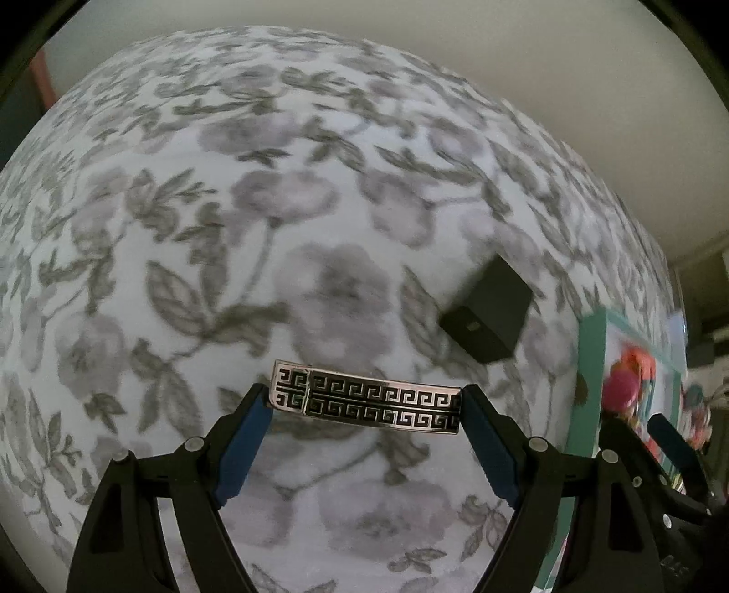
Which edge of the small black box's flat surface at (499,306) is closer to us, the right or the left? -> left
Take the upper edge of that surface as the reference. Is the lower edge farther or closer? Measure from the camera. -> closer
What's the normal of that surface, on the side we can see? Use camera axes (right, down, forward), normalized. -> [0.26, -0.41, -0.88]
